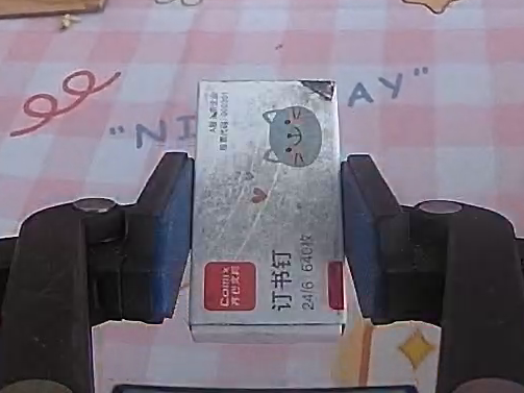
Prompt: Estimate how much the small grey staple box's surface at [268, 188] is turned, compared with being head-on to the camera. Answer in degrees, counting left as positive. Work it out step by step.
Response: Normal (right, down, forward): x=-0.02, y=-0.36, z=-0.93
Result: 1

